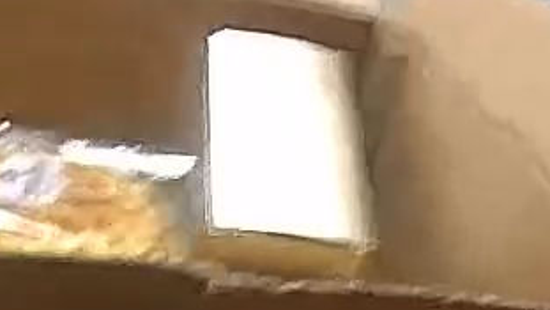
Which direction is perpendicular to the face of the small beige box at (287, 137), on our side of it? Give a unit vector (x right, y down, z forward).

(0.26, -0.72, -0.64)

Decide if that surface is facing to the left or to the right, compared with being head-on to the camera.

to the right

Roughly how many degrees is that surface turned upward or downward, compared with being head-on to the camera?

50° upward

